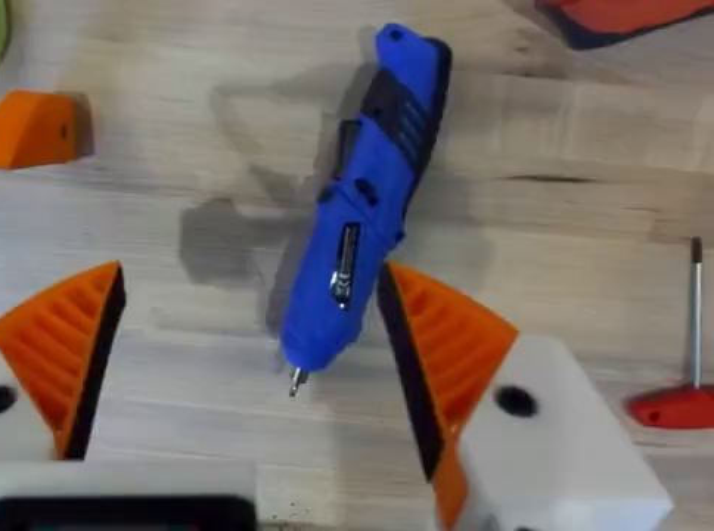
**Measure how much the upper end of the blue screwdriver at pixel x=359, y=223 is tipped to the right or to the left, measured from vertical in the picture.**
Right by 22°.

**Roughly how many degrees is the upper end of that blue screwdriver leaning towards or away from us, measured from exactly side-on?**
Towards by 4°.

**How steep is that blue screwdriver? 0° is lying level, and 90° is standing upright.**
3°.

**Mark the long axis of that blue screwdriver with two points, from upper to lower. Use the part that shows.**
x=436, y=35 and x=290, y=395

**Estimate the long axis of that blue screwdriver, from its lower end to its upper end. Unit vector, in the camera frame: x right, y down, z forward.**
(0.37, -0.92, -0.13)

